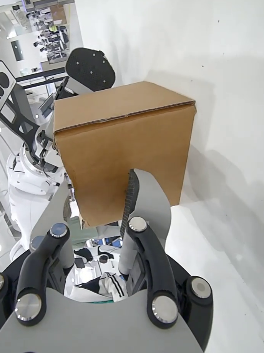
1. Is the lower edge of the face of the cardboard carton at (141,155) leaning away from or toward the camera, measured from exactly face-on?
Away.
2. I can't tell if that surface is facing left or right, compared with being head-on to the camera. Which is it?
Right.
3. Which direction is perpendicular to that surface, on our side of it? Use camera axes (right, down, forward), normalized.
[0.35, 0.55, -0.76]
